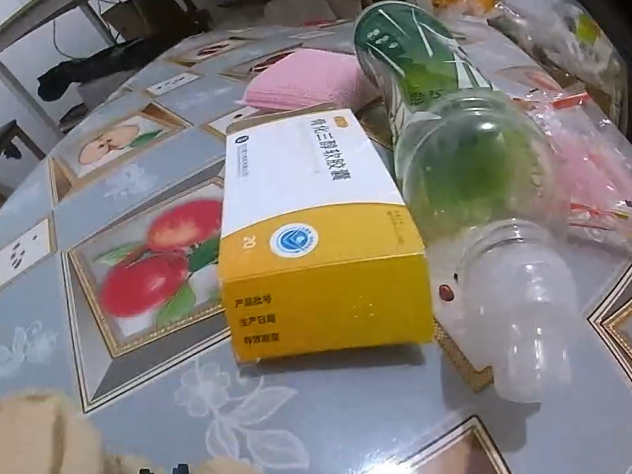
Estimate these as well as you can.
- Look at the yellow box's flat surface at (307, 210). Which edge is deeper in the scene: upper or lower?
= upper
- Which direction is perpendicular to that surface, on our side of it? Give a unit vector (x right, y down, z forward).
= (-0.16, -0.73, -0.67)
